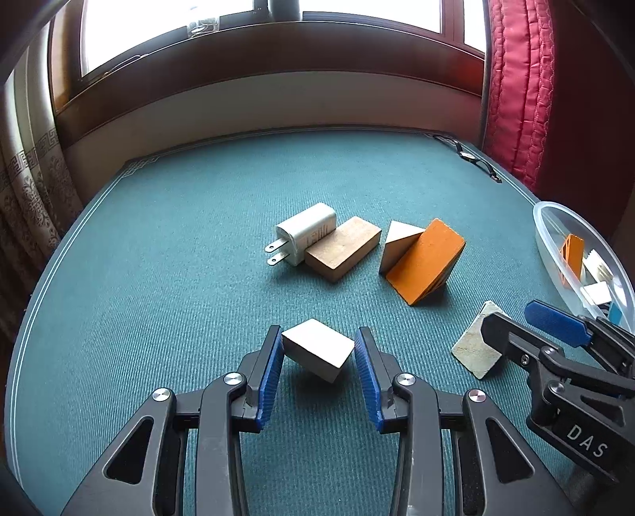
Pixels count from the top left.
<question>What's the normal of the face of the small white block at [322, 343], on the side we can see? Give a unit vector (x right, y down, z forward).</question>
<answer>(0.17, -0.85, -0.50)</answer>
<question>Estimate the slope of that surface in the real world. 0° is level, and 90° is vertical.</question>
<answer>19 degrees</answer>
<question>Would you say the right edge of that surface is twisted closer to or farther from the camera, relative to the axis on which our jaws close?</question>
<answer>Farther from the camera</answer>
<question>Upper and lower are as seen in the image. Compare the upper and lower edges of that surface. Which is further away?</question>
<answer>The upper edge</answer>
